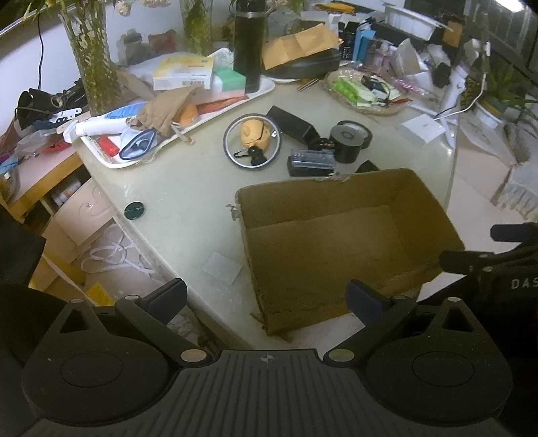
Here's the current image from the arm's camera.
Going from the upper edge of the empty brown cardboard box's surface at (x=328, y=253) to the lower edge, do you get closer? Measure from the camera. Yes
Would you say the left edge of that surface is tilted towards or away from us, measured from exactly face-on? Towards
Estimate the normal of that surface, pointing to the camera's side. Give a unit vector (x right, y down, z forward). [0.07, -0.56, -0.83]
